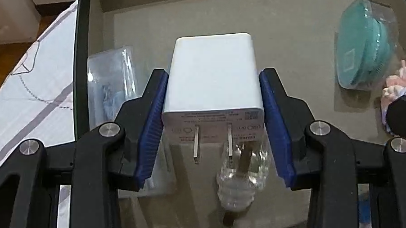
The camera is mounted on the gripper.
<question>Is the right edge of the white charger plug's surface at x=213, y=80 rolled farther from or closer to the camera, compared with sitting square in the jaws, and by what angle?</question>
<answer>6 degrees closer</answer>
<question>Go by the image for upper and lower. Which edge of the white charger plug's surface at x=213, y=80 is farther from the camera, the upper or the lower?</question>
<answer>upper</answer>
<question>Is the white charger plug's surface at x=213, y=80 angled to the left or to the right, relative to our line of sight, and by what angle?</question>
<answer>6 degrees left</answer>
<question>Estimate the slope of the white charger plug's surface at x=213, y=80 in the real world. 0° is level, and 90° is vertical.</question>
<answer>19 degrees</answer>
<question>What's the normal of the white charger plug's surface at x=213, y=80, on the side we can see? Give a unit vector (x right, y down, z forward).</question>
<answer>(-0.10, -0.58, -0.81)</answer>
